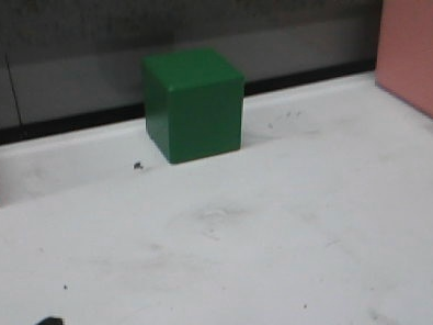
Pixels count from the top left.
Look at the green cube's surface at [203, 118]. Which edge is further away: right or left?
Right.
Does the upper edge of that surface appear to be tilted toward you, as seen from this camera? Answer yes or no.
Yes.
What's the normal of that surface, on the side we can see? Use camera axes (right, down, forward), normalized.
[0.39, 0.46, -0.79]
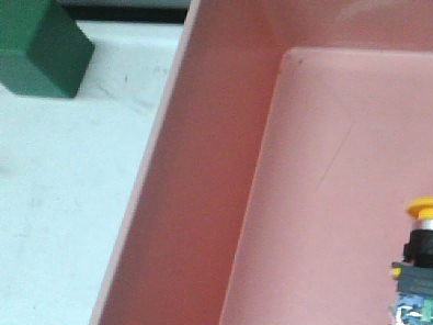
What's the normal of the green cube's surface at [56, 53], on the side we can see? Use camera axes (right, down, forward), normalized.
[0.88, 0.06, -0.48]
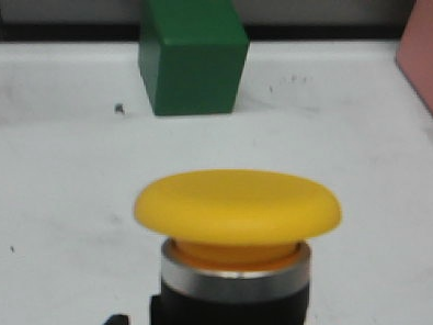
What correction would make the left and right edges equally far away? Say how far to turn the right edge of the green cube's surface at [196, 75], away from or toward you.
Turn it toward me by 15°.
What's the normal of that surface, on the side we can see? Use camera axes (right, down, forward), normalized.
[0.24, 0.71, -0.66]
